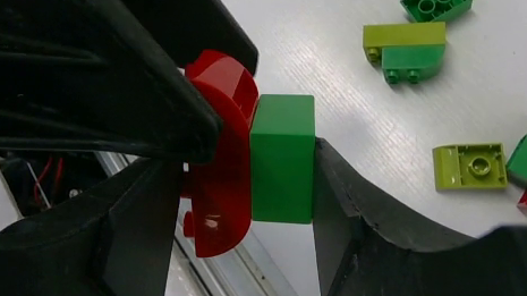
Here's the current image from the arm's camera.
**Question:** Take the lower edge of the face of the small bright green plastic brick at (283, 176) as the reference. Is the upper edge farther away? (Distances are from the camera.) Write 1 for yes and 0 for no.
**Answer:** 0

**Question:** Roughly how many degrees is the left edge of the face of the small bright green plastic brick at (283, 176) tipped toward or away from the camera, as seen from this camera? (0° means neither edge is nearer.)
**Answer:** away from the camera by 1 degree

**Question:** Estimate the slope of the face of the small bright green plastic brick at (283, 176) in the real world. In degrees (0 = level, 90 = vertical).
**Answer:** 40 degrees

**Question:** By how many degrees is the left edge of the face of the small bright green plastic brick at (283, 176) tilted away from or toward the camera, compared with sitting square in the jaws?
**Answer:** away from the camera by 3 degrees

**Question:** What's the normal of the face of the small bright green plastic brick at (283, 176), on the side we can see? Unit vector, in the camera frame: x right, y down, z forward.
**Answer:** (-0.06, 0.46, -0.88)

